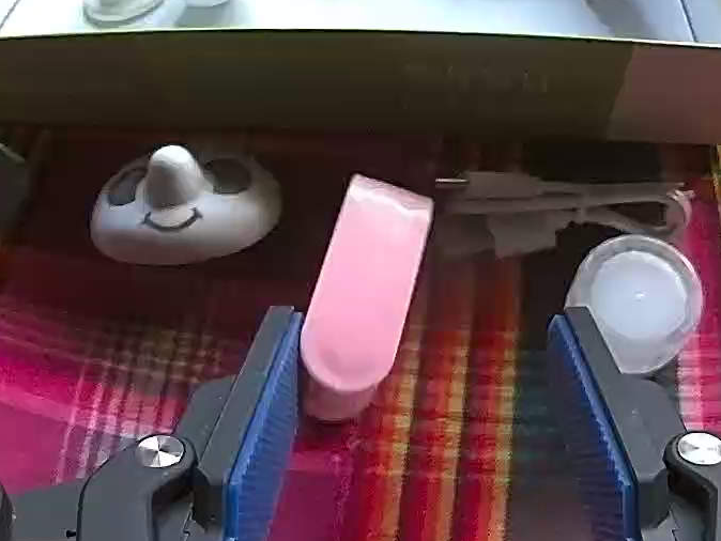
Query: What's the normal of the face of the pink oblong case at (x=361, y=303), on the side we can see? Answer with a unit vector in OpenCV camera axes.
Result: (0.09, -0.35, -0.93)
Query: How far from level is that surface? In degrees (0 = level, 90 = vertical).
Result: 12°
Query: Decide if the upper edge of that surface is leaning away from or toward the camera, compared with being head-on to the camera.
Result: away
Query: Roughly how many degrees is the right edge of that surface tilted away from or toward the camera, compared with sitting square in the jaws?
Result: away by 10°
